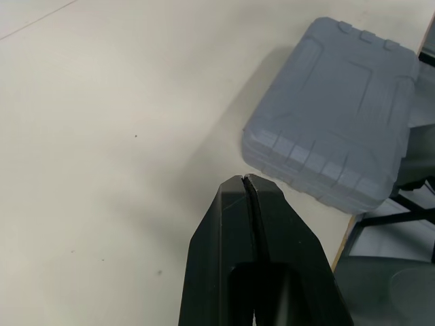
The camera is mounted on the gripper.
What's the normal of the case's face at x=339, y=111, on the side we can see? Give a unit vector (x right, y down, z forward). (0.09, -0.51, -0.85)
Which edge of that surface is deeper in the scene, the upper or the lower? Upper.
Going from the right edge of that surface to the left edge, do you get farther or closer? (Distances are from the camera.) Closer.
